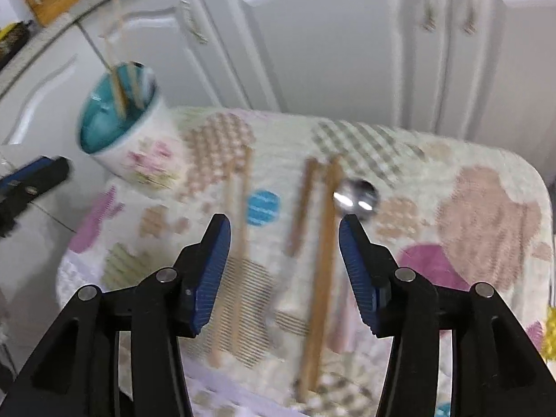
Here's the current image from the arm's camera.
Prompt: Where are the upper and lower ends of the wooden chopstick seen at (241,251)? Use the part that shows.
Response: (249,146) and (236,355)

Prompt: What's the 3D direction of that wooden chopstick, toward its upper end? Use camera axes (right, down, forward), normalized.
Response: [0.00, -0.88, 0.48]

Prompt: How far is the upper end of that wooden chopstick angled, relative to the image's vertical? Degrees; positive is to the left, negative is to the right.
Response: -4

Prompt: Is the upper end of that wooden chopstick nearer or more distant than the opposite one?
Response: More distant

